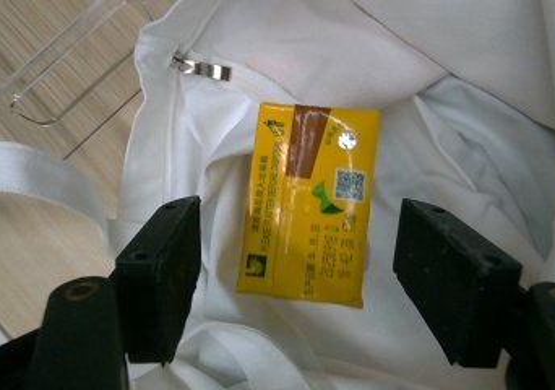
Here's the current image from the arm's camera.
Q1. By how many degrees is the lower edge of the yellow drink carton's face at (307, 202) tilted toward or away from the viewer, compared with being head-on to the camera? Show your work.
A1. Normal (right, down, forward): x=-0.04, y=-0.11, z=-0.99
Result: Toward by 5°.

